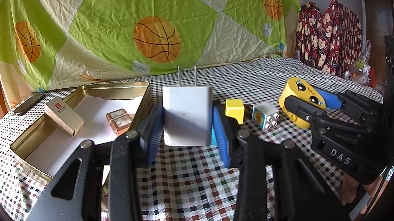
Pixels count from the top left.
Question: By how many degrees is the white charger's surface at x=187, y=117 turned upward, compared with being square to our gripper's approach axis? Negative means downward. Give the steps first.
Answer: Normal (right, down, forward): [0.02, 0.25, -0.97]
Fingers: [-0.07, -0.53, 0.85]
Result: 17

